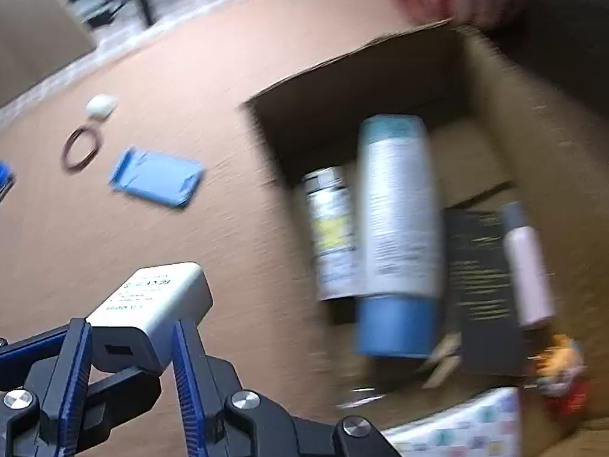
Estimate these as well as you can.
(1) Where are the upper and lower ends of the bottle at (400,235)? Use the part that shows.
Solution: (387,114) and (396,357)
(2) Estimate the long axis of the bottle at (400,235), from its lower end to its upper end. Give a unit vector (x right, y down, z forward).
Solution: [0.06, -0.92, 0.39]
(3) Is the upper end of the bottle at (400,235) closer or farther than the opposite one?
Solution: farther
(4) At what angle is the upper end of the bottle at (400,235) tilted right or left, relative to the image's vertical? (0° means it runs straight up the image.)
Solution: 2 deg left
